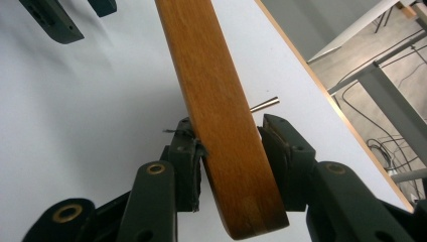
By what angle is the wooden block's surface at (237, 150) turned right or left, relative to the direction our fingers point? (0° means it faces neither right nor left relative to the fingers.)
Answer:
3 degrees right.
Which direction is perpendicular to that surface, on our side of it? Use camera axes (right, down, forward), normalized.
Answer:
(0.06, -0.20, -0.98)
